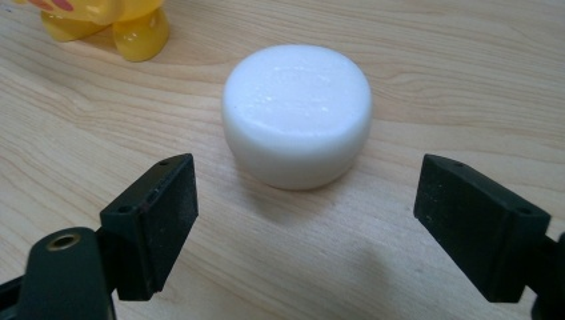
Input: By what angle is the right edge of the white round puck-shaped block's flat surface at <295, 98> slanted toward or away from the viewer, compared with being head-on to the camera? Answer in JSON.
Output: {"direction": "away", "degrees": 2}
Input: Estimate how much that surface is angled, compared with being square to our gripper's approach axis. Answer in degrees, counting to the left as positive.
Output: 1
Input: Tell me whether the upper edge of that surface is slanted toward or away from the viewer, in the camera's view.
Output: Away.
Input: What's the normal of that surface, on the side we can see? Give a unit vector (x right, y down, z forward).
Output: x=0.00, y=-0.46, z=-0.89
